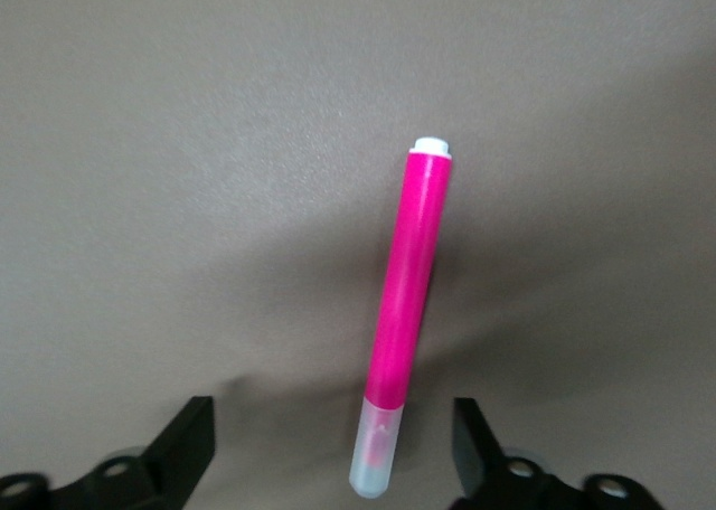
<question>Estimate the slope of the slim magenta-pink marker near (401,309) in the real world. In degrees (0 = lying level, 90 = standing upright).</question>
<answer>2 deg</answer>
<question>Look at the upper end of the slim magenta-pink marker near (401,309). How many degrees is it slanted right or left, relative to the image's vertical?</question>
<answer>10 deg right</answer>
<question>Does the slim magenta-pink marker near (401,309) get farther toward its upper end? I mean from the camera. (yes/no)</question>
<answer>no</answer>
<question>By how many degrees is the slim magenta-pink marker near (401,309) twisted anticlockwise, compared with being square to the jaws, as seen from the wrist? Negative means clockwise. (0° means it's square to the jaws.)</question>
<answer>-10</answer>
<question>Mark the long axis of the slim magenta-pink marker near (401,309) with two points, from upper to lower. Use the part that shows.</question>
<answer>(431,137) and (368,498)</answer>
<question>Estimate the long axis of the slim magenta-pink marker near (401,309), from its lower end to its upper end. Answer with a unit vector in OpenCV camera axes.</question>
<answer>(0.15, -0.97, -0.19)</answer>
